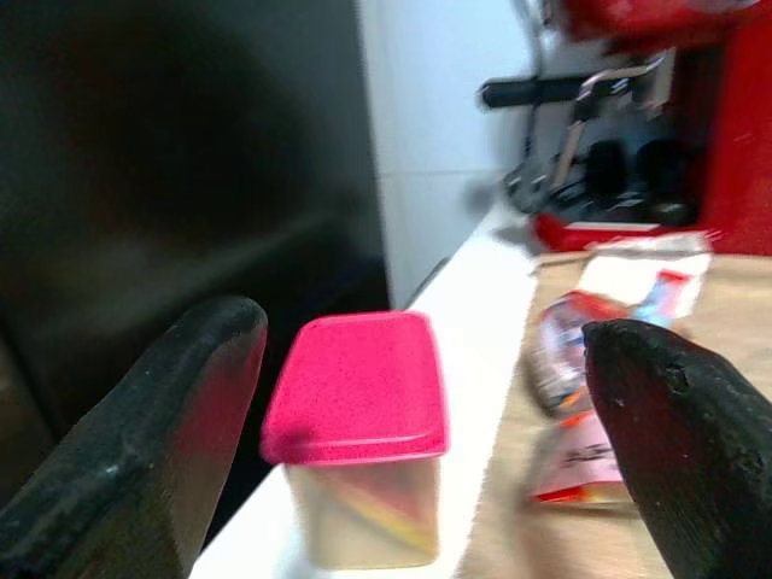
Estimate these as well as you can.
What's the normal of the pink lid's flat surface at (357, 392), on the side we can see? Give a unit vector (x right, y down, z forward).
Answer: x=-0.09, y=-0.90, z=-0.43
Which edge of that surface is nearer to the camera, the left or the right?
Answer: the right edge
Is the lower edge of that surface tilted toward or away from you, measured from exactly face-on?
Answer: toward me
